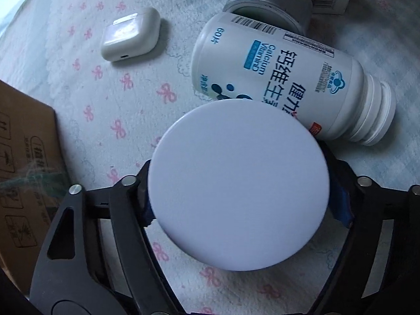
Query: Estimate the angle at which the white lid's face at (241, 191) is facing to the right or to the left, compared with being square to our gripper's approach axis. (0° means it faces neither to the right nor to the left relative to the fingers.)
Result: 0°.
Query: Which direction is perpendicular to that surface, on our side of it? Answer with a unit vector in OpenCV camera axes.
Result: (-0.16, -0.07, -0.98)
